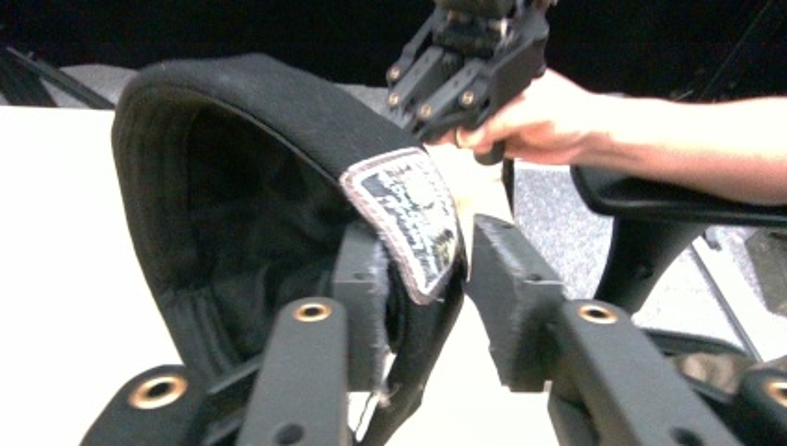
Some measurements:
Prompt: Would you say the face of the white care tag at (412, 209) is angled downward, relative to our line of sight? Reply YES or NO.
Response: NO

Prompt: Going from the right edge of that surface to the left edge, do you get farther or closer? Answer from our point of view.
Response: closer

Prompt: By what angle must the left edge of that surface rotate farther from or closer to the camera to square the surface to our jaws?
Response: turn it farther from the camera by 39°

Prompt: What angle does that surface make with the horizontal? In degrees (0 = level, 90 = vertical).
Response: 40°

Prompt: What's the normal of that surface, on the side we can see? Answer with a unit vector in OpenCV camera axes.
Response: [0.63, -0.25, -0.74]

